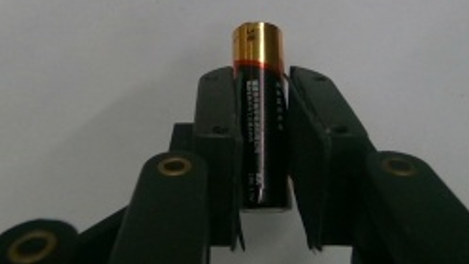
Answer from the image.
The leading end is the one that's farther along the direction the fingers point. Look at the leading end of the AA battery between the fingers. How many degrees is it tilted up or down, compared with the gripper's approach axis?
51 degrees up
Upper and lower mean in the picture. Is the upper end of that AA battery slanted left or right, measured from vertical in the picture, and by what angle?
2 degrees left
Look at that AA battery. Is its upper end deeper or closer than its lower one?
deeper
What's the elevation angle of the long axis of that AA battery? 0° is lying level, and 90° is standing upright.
3 degrees
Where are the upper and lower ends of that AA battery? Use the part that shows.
(x=259, y=22) and (x=265, y=210)
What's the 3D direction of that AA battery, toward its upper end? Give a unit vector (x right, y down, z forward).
[0.00, -0.97, 0.25]
